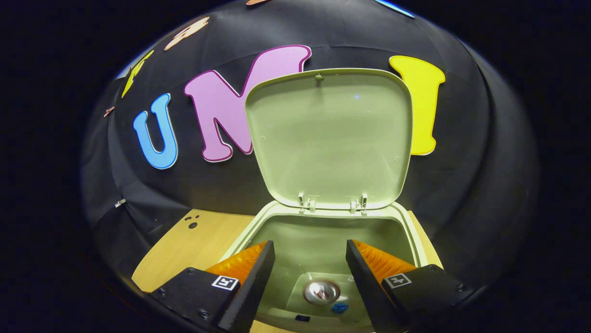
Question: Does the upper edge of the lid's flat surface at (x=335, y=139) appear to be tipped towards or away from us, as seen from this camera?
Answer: Towards us

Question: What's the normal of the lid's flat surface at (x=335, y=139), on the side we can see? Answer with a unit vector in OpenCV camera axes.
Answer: x=-0.28, y=0.40, z=-0.87

